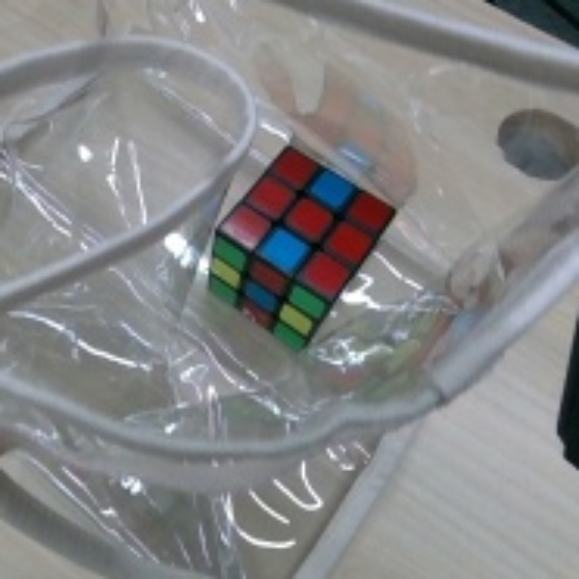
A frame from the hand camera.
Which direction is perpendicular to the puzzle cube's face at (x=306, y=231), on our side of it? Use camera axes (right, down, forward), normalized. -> x=0.18, y=-0.43, z=-0.89
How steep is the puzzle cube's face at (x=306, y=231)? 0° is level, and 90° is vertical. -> 0 degrees
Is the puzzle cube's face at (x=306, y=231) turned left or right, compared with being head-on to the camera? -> right
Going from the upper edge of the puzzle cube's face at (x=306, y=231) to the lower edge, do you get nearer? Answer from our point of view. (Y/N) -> Y
